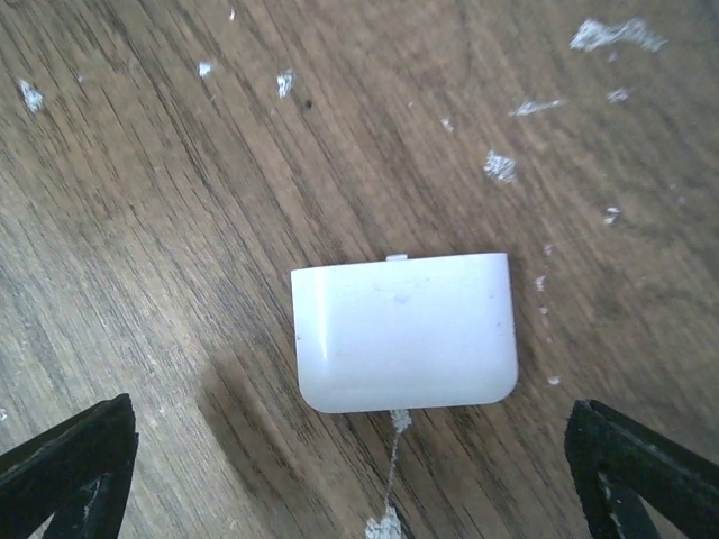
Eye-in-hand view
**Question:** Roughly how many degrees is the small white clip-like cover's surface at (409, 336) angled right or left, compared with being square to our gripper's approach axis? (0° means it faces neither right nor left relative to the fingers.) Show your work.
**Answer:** Normal (right, down, forward): (-0.08, 0.01, -1.00)
Fingers: (0.01, -0.42, 0.91)
Result: Left by 5°.

